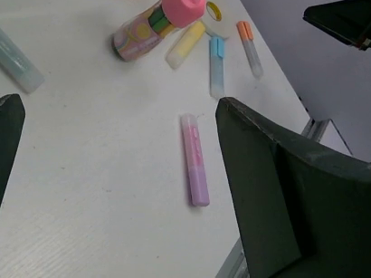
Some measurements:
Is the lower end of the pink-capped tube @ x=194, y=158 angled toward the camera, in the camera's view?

yes

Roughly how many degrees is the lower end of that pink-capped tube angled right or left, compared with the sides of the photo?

8° right

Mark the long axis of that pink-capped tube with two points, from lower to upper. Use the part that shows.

x=201, y=206 and x=187, y=114

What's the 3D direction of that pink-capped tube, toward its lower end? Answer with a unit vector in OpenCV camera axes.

x=0.12, y=0.92, z=-0.36

